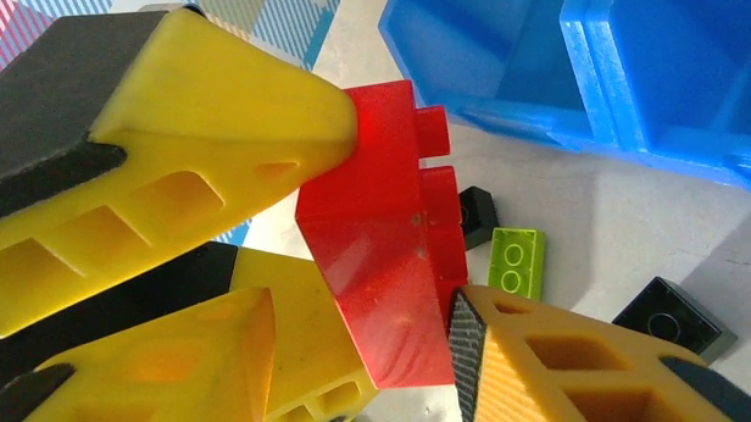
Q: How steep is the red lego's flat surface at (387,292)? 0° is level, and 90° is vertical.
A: 76°
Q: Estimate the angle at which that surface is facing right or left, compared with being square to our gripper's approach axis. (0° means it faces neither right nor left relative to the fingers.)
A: 4° left
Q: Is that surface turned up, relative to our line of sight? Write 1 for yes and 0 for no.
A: 0
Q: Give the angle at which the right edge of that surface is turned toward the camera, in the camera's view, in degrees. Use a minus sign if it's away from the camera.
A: 3
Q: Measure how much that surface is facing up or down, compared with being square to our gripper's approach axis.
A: 14° down
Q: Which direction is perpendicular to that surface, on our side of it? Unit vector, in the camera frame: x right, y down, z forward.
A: x=-0.04, y=0.76, z=-0.65
